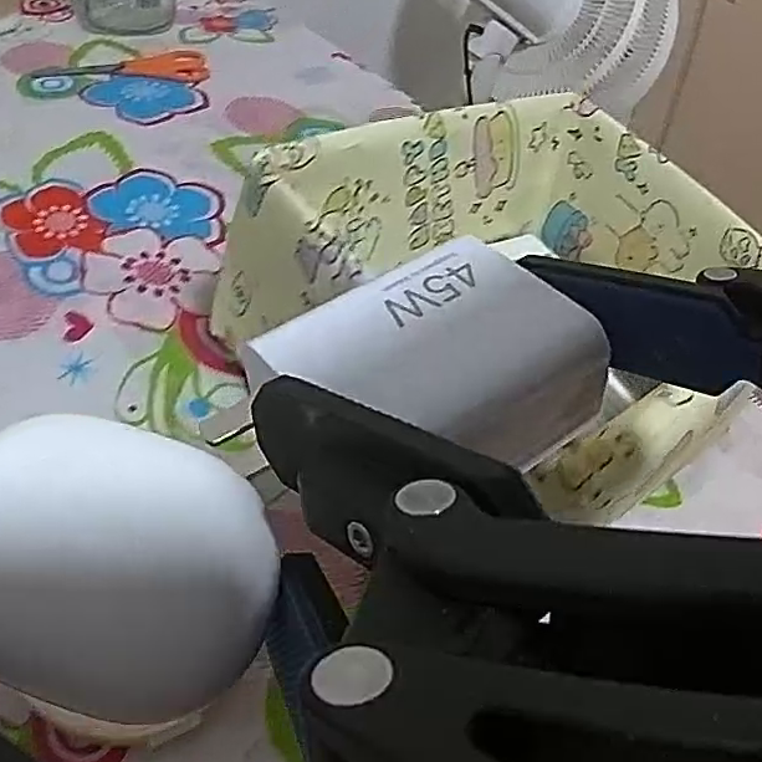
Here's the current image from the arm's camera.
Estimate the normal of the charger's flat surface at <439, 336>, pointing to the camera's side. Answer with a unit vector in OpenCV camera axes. x=0.04, y=-0.61, z=-0.79
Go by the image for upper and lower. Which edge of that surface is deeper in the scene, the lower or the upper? upper
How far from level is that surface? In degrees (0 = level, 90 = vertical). 11°
